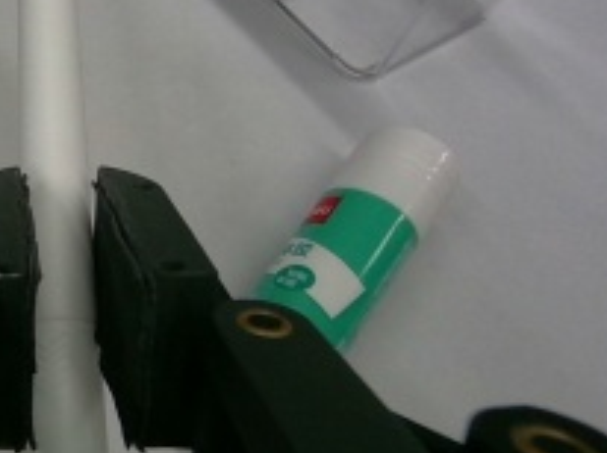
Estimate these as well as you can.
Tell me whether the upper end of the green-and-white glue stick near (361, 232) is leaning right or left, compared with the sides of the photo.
Right.
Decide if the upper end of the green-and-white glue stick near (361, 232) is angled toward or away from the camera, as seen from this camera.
Away.
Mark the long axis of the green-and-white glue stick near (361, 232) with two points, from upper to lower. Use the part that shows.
(427, 134) and (299, 323)
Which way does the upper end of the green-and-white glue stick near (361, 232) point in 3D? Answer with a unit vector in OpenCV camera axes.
[0.47, -0.70, 0.54]
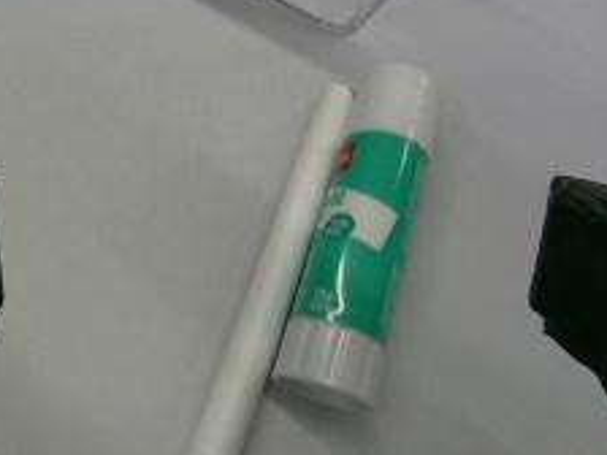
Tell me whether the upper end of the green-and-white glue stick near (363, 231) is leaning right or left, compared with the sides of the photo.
Right.
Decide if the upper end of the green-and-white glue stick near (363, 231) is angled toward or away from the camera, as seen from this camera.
Away.
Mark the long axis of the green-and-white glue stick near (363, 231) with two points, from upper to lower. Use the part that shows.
(404, 65) and (320, 400)
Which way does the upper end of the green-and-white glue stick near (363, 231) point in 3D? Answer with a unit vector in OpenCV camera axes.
[0.27, -0.88, 0.39]
